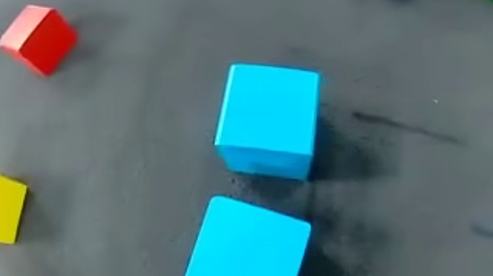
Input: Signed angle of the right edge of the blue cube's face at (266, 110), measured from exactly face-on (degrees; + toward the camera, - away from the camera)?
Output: 4
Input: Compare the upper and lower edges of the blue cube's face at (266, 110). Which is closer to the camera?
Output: lower
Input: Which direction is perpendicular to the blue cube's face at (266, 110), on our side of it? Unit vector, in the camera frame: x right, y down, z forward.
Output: [-0.11, -0.38, -0.92]
